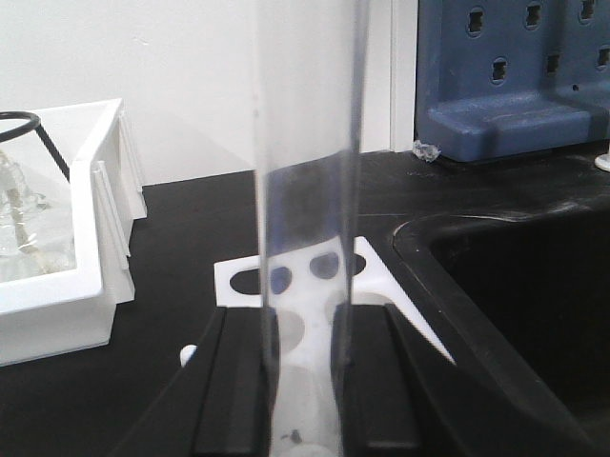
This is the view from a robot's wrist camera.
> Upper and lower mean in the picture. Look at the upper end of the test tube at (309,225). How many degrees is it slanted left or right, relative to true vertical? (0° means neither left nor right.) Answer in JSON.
{"direction": "right", "degrees": 7}
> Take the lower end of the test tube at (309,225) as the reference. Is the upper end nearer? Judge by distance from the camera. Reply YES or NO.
YES
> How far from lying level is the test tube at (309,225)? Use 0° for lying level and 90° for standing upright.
78°
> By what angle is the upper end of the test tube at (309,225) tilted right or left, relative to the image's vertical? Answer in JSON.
{"direction": "right", "degrees": 1}
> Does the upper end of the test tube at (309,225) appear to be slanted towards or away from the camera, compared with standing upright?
Away
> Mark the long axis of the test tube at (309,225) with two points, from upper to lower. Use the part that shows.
(313,0) and (305,456)
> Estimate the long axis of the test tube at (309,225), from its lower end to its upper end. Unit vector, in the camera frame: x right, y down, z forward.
(0.01, -0.95, -0.32)
